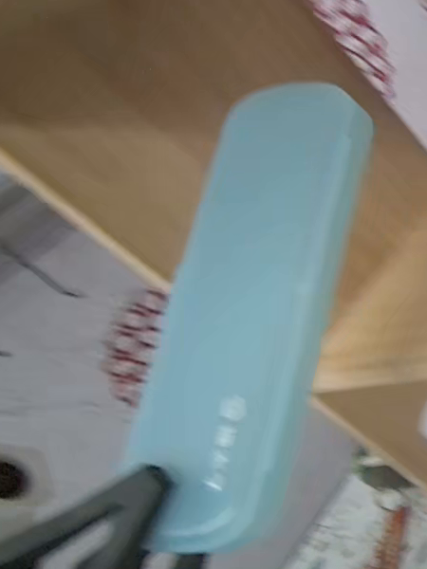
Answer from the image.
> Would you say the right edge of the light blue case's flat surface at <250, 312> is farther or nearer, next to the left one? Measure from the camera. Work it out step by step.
Normal (right, down, forward): x=-0.71, y=-0.31, z=-0.63
Result: nearer
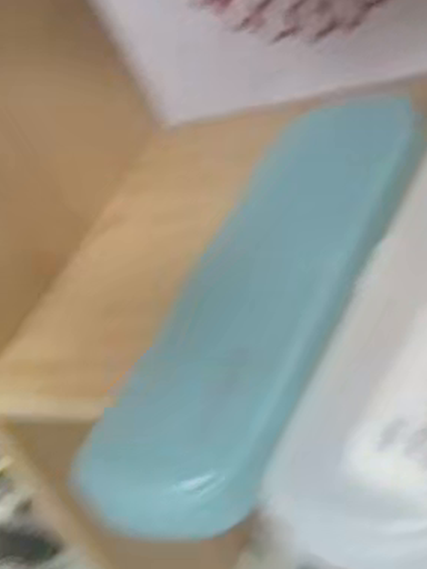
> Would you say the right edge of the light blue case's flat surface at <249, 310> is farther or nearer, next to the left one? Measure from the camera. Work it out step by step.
Normal (right, down, forward): x=-0.45, y=-0.73, z=-0.51
Result: nearer
